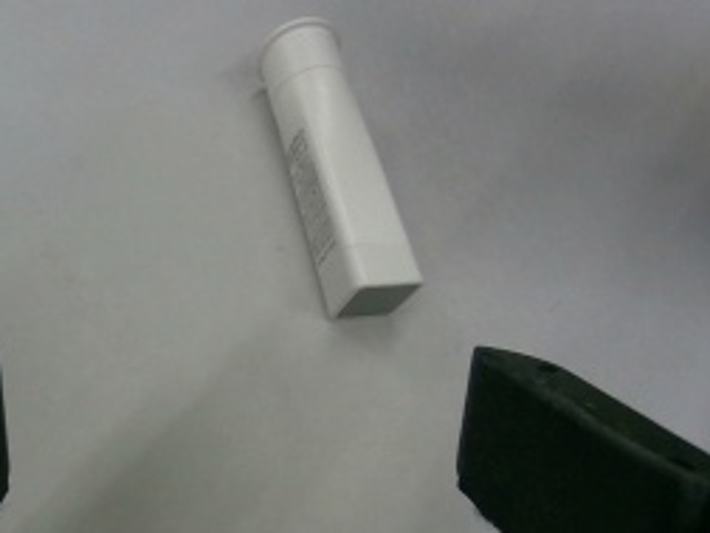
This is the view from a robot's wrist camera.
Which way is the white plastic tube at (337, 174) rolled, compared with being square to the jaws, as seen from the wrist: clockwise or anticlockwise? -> anticlockwise
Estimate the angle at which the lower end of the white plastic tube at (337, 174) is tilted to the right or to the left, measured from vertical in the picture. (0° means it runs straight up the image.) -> 18 degrees right
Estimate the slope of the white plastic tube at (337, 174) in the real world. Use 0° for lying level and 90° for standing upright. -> 3 degrees
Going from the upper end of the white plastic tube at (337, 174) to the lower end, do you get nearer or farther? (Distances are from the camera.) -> nearer
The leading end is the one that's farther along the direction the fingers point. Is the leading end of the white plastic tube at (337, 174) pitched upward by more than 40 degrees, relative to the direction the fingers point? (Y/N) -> Y
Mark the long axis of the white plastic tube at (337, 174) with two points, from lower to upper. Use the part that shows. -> (382, 313) and (288, 23)
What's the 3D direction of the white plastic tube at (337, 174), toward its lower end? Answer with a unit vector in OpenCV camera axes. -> x=0.28, y=0.87, z=-0.41
